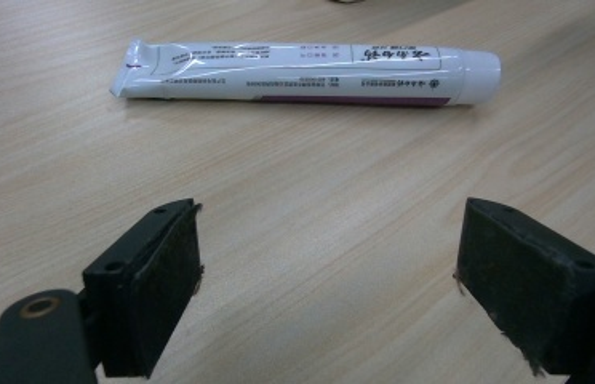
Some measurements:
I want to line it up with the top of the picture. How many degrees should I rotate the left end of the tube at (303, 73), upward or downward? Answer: turn it down by 1 deg
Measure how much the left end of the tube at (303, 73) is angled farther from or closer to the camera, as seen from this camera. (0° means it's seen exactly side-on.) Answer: farther by 1 deg
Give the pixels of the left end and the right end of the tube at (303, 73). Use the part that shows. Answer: (106, 70) and (500, 78)
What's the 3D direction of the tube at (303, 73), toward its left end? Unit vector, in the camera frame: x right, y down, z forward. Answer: x=-1.00, y=-0.03, z=0.03
